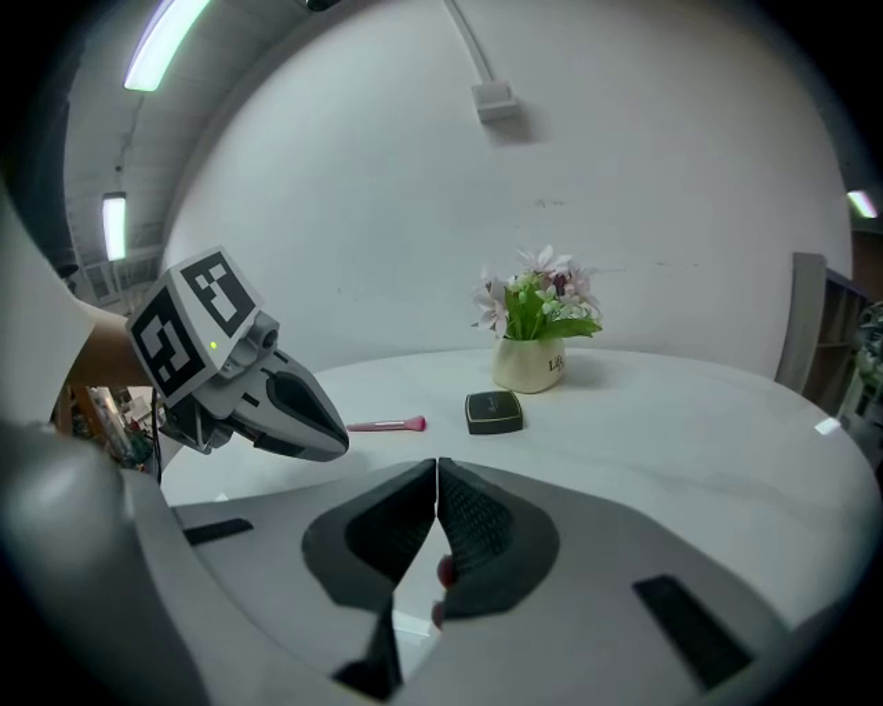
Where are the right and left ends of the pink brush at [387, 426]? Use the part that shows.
[425, 423] and [346, 428]

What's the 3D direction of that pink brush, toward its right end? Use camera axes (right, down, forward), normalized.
(0.97, -0.16, -0.17)

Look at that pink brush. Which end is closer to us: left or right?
Right

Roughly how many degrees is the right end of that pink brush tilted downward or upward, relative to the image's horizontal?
Up by 4°

